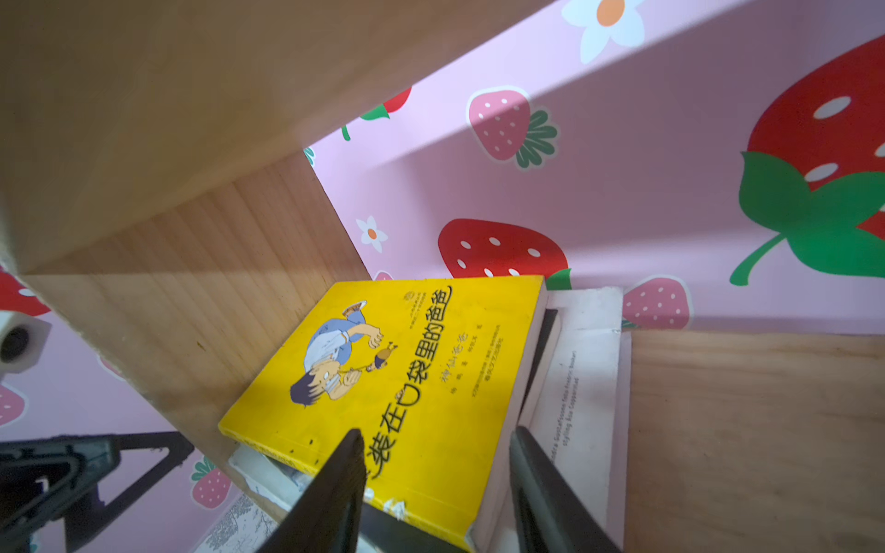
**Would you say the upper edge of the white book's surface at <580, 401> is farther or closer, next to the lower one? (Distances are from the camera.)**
Farther.

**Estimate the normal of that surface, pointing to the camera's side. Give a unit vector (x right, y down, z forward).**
[-0.35, -0.81, -0.47]

